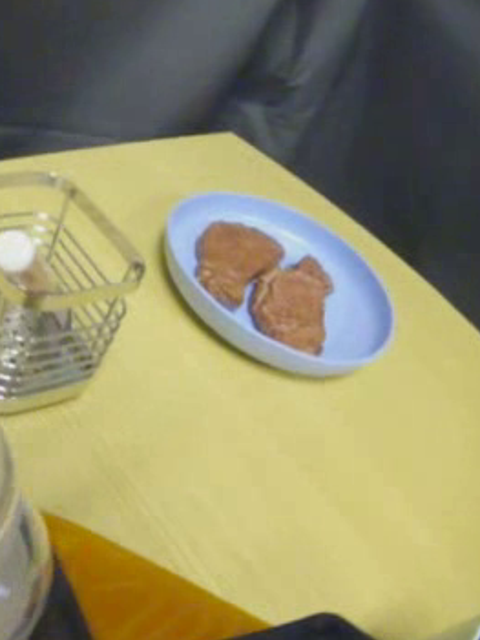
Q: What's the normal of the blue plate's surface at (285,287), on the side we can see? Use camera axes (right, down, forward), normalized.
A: x=0.46, y=-0.66, z=-0.59
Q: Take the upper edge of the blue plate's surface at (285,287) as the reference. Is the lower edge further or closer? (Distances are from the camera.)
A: closer
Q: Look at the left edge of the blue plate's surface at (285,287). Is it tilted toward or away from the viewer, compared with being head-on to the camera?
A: toward the viewer
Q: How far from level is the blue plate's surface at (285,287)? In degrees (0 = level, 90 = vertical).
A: 1°
